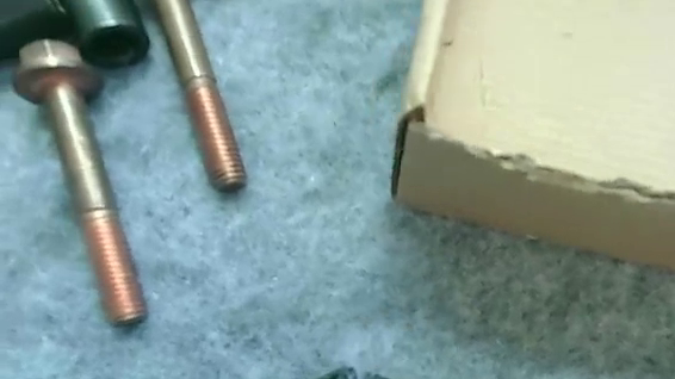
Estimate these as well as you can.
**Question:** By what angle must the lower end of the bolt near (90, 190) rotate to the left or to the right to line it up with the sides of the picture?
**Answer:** Turn it left by 16 degrees.

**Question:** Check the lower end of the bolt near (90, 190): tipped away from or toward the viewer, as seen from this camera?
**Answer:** Toward.

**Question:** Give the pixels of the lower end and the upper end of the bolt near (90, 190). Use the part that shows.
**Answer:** (130, 324) and (47, 39)

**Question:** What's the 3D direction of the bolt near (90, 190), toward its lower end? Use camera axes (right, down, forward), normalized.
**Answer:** [0.29, 0.92, -0.25]

